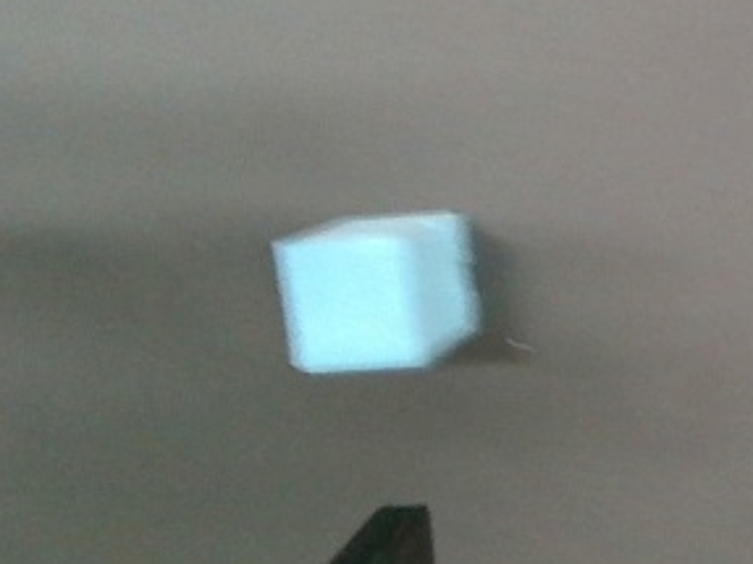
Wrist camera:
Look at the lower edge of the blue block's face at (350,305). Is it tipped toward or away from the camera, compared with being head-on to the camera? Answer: Away.
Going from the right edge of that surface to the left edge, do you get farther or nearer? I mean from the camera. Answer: Farther.
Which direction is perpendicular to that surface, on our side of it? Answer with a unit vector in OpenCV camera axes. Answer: (-0.33, 0.20, -0.92)
